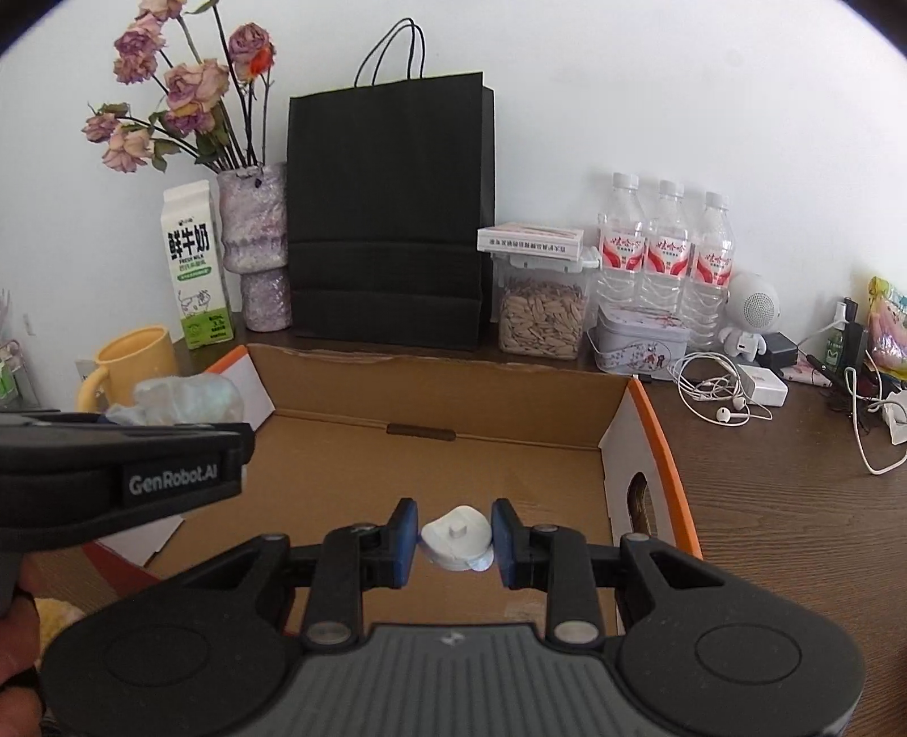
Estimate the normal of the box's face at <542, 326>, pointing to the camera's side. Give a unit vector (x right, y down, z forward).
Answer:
x=-0.21, y=0.45, z=-0.87
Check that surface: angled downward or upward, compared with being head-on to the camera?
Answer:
Downward.
